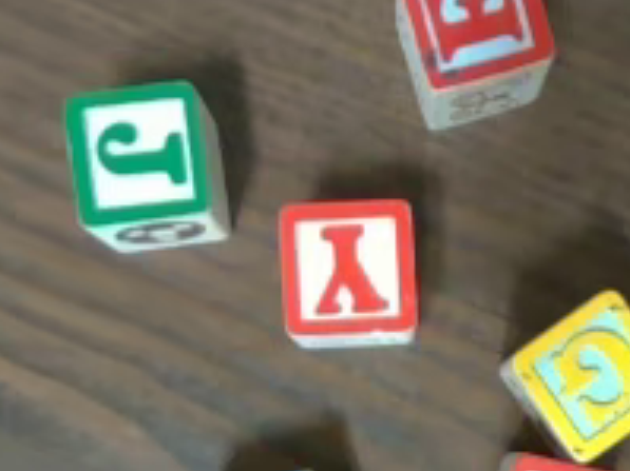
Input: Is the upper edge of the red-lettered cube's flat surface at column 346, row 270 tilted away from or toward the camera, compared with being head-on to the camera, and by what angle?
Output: Away by 8 deg.
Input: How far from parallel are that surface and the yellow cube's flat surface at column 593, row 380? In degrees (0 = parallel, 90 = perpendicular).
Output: 2 deg.
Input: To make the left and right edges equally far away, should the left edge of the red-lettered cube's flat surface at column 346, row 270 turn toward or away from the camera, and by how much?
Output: Turn it toward the camera by 4 deg.
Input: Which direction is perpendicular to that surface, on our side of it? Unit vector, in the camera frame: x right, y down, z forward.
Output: [-0.10, -0.18, -0.98]
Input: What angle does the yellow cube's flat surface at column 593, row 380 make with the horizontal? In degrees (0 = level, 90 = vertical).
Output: 1 deg.
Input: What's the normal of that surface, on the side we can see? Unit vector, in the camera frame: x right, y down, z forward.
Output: [-0.07, -0.17, -0.98]
